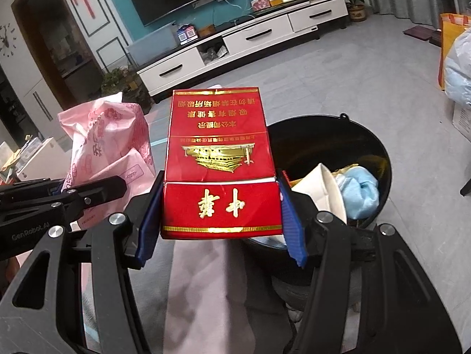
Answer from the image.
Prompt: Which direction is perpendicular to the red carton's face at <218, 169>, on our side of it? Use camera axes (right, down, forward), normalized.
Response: x=0.03, y=-0.38, z=-0.92

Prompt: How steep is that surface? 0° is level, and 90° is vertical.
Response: 30 deg

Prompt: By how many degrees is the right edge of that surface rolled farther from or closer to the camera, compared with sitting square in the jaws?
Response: Closer to the camera by 1 deg

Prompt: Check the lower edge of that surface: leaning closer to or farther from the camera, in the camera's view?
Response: Closer to the camera

